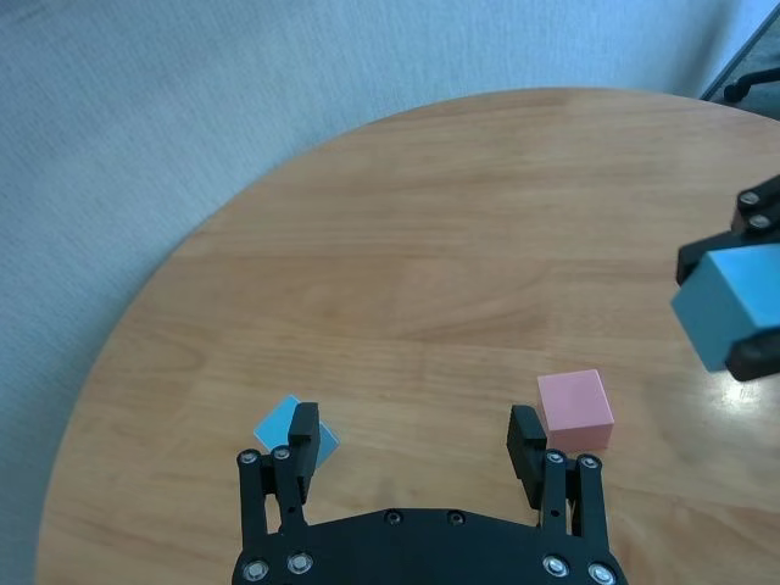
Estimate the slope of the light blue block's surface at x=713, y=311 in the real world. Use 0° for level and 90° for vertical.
79 deg
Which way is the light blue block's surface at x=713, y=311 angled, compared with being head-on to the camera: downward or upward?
Downward
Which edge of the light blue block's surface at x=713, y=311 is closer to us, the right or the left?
The right edge
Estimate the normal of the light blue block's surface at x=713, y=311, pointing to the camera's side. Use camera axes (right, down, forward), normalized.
[-0.99, 0.13, -0.02]
